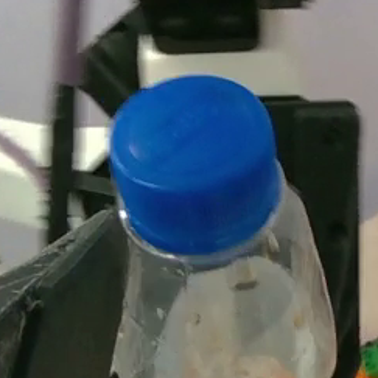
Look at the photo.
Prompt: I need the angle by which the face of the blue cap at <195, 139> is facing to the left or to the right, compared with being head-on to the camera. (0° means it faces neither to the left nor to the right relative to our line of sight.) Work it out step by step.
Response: Normal (right, down, forward): x=-0.13, y=-0.57, z=-0.81
Result: 9 degrees left

